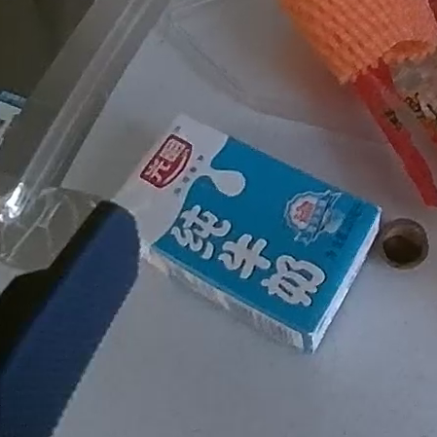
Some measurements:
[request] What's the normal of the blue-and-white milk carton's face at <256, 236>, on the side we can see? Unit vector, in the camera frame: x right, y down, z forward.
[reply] (-0.15, -0.41, -0.90)
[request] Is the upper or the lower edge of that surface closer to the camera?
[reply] lower
